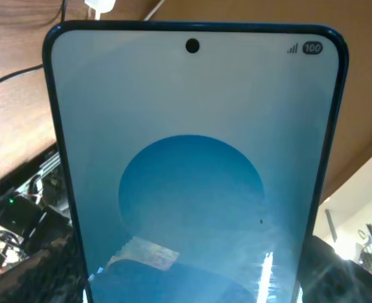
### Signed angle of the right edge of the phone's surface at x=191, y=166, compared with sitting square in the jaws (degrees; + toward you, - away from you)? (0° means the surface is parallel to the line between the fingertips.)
0

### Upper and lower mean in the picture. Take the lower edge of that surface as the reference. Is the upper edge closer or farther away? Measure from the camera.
Closer.

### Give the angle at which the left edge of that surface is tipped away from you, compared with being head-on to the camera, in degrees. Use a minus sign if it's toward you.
2

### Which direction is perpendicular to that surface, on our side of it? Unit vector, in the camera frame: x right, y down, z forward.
[-0.06, 0.37, -0.93]

